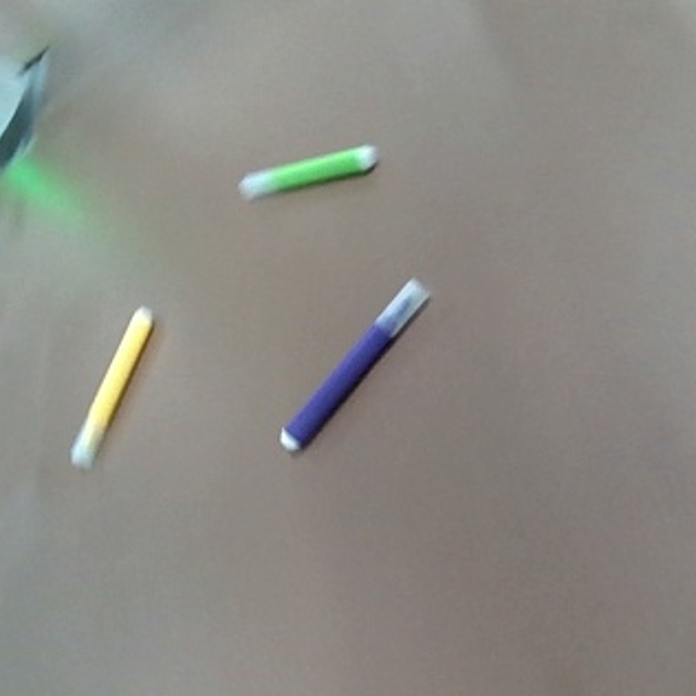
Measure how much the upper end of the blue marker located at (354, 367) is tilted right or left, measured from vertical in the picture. Right by 39 degrees
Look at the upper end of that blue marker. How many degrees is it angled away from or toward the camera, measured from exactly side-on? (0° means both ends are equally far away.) Toward by 2 degrees
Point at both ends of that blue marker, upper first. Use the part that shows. (422, 285) and (286, 449)
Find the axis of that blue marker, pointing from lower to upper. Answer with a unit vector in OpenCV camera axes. (0.64, -0.77, -0.02)
